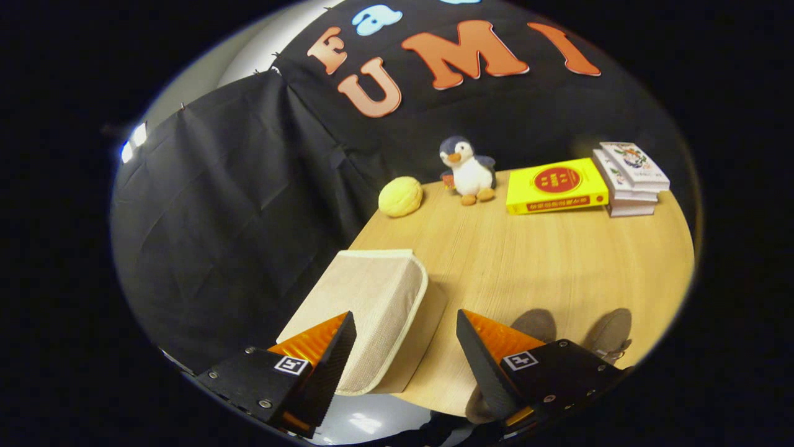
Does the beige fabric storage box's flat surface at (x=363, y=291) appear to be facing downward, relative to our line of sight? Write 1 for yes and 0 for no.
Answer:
0
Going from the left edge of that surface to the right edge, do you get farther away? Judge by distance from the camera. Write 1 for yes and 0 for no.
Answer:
0
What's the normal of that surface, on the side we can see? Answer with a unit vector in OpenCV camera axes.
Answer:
(-0.52, -0.70, -0.48)
